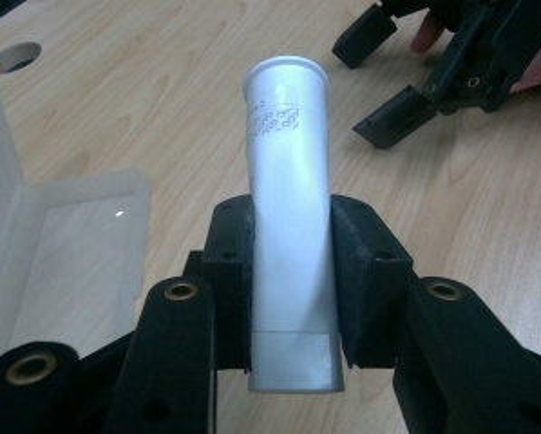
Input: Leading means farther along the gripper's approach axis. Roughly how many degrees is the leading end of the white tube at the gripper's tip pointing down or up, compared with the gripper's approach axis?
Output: Up by 52°.
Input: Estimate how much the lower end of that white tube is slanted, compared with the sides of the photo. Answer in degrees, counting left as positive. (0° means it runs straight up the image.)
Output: -4
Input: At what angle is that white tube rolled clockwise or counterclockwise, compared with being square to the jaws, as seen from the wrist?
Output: Counterclockwise by 2°.
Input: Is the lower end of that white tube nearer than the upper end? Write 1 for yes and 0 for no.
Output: 1
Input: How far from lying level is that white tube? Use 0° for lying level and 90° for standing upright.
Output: 14°.
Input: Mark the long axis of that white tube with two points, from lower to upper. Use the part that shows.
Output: (299, 391) and (277, 57)
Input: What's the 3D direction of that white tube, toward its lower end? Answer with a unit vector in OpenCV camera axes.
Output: x=0.05, y=0.93, z=-0.35
